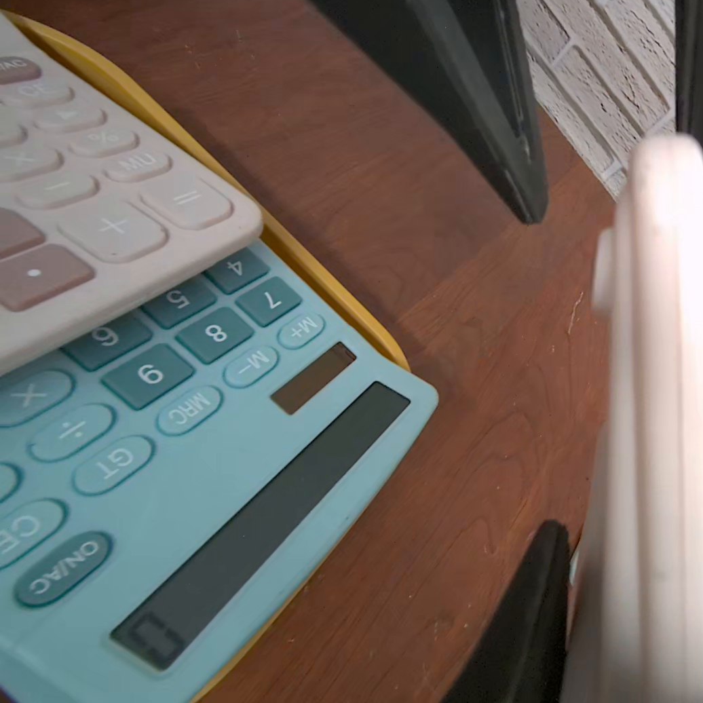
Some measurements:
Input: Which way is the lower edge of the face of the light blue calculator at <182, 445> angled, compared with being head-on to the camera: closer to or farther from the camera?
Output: Closer
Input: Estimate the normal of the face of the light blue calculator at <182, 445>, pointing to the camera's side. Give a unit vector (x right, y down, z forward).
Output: x=0.28, y=-0.37, z=-0.89
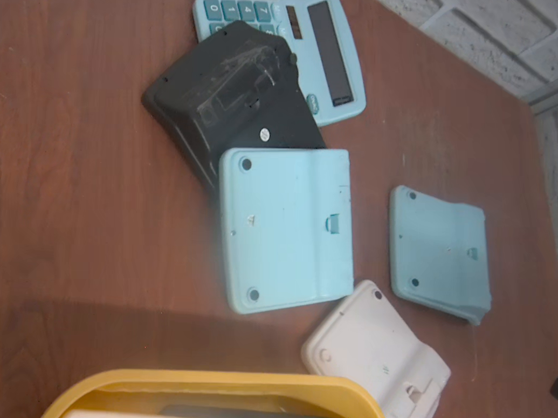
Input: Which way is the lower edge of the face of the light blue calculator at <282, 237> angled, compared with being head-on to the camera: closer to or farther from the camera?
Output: Closer
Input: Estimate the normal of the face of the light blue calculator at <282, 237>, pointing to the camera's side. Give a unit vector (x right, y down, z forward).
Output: x=0.58, y=-0.19, z=-0.79
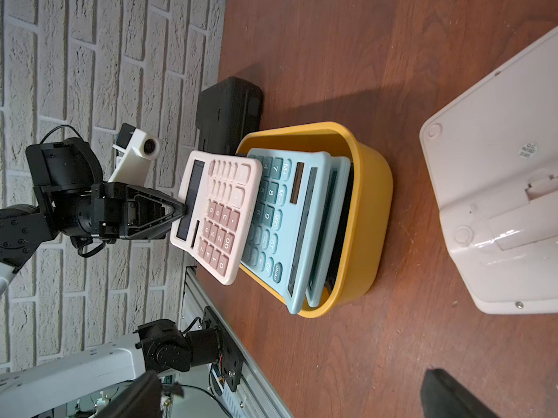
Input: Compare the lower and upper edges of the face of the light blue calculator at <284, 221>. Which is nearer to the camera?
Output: Lower
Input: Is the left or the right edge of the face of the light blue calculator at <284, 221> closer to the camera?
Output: Right
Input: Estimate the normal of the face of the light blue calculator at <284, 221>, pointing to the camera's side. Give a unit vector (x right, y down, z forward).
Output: x=-0.84, y=-0.11, z=-0.54
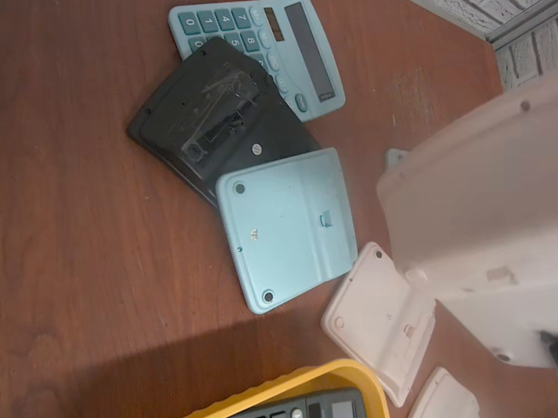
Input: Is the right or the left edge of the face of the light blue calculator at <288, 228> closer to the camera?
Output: Left
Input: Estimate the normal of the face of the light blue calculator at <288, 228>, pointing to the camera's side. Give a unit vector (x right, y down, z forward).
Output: x=0.39, y=-0.01, z=-0.92
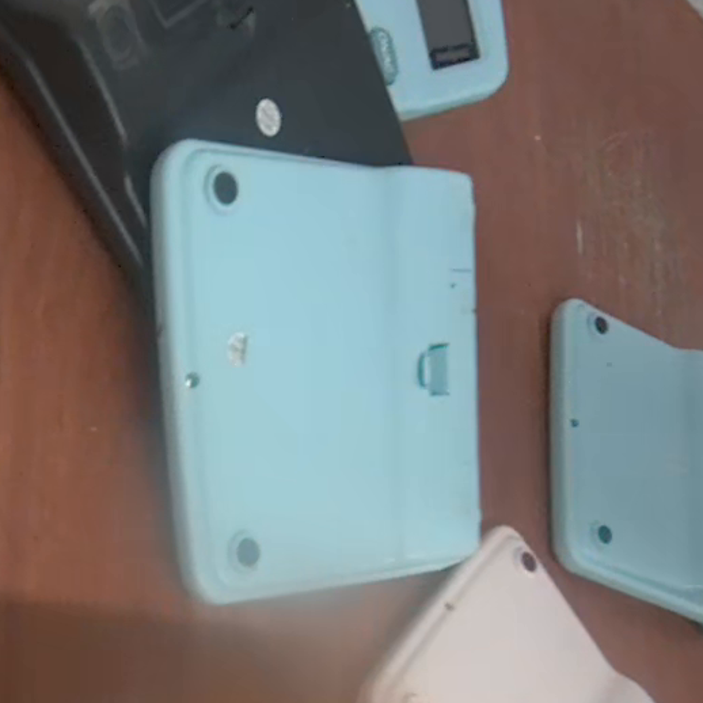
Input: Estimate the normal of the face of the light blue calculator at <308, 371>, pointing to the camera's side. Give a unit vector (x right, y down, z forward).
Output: x=0.64, y=-0.21, z=-0.74
